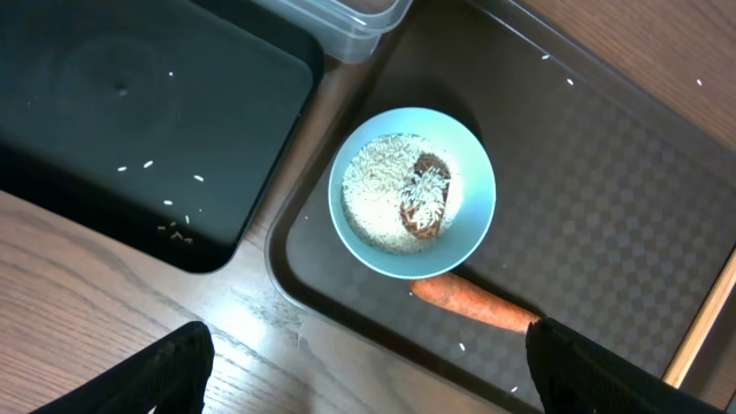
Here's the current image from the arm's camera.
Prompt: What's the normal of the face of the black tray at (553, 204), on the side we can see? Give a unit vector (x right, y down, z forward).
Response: (0.11, 0.03, -0.99)

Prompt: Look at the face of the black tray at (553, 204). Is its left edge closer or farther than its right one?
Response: Closer.

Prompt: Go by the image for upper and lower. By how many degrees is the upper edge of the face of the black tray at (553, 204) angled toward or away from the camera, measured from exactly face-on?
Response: Toward the camera by 2 degrees.

